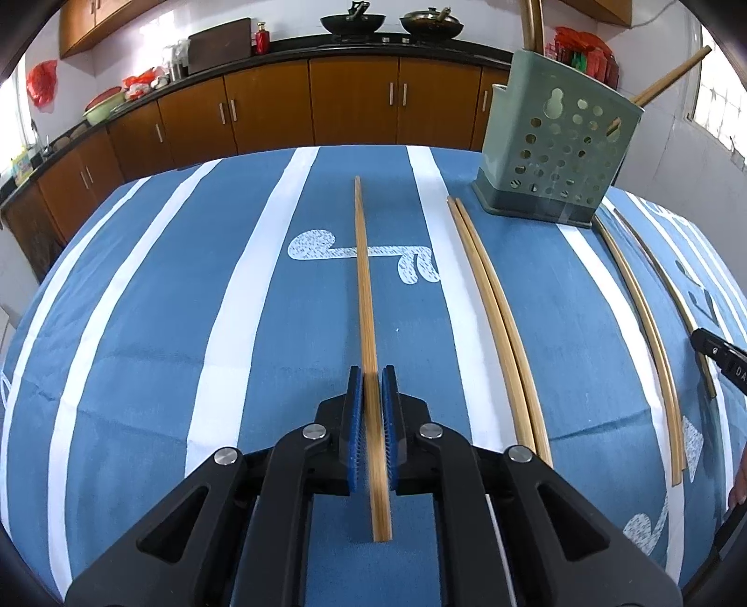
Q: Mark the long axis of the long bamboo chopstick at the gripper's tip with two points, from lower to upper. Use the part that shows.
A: x=382, y=542 and x=357, y=176
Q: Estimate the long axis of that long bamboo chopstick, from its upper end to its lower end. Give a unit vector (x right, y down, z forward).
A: [0.07, 0.76, -0.64]
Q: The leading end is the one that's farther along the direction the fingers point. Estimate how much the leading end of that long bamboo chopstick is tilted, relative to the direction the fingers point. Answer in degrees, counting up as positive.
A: 35
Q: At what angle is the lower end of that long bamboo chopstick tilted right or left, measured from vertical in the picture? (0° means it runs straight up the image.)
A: 4° right.
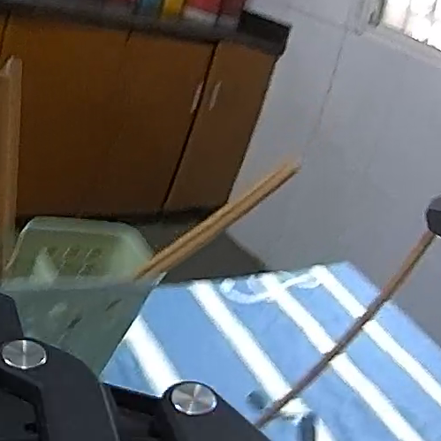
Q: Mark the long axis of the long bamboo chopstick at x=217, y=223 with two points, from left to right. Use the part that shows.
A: x=134, y=281 and x=297, y=161
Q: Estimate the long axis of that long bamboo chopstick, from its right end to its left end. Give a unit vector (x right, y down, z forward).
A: [-0.76, 0.52, 0.39]
